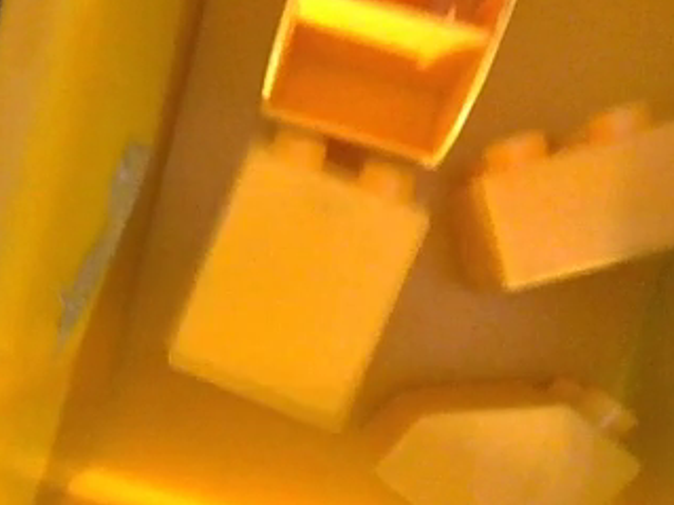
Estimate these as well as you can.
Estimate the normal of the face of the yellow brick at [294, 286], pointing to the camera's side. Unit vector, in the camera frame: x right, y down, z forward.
x=0.10, y=-0.02, z=-0.99
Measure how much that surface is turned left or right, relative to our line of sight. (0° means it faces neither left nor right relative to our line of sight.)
3° right
